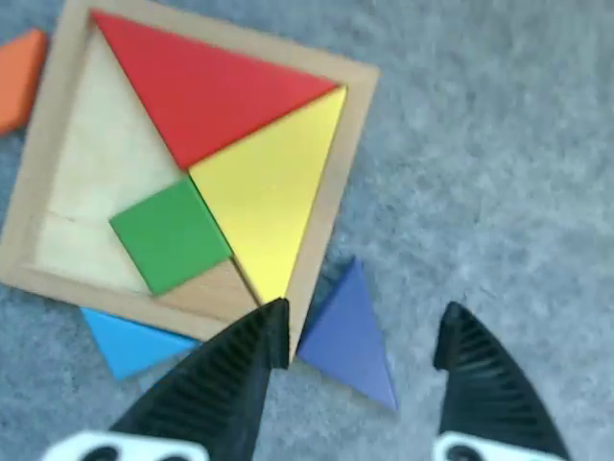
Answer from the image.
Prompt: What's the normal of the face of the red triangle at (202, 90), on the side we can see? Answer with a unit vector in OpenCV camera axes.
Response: [0.02, 0.06, -1.00]

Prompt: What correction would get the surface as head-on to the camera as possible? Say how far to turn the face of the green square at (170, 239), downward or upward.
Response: Turn it 6° upward

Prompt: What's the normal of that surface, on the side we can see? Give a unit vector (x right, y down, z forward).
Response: [0.01, 0.08, -1.00]

